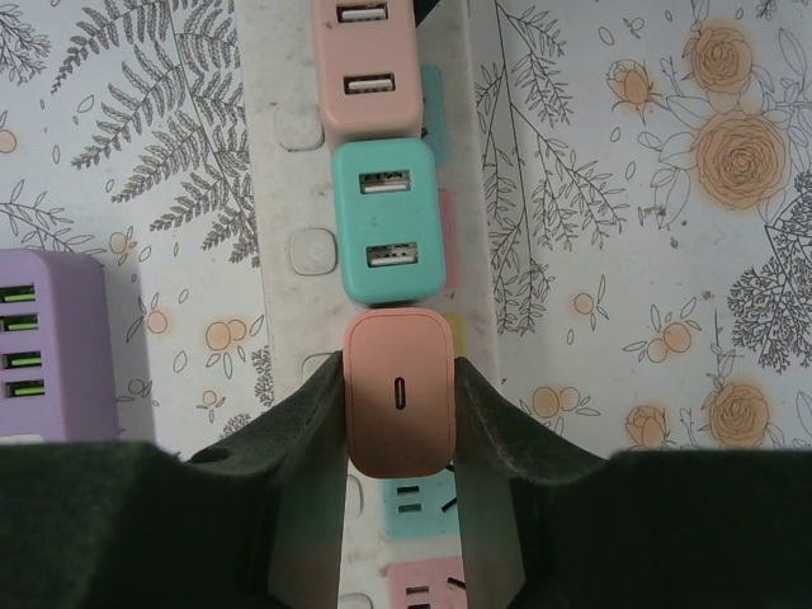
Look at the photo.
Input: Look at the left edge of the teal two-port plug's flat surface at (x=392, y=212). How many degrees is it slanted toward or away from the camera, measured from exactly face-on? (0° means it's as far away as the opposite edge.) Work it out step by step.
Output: Normal (right, down, forward): x=0.08, y=0.01, z=-1.00
Result: Toward by 3°.
